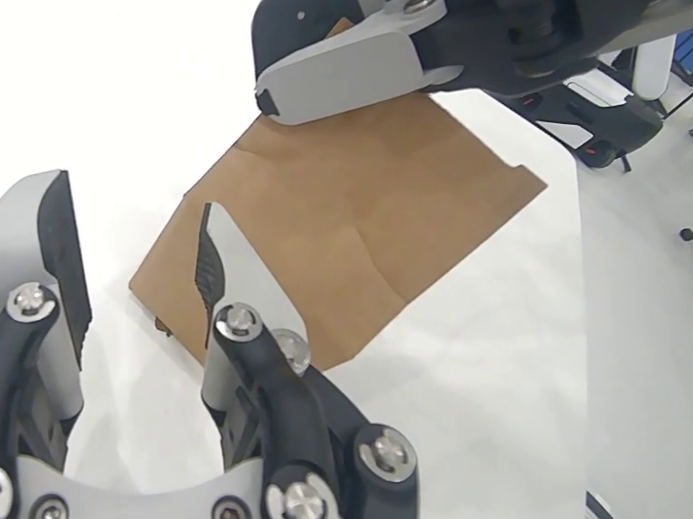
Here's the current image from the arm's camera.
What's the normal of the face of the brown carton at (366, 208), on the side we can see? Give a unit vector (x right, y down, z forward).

x=-0.04, y=0.32, z=-0.95

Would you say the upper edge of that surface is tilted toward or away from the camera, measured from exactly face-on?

toward the camera

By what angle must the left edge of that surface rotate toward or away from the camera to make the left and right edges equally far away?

0 degrees

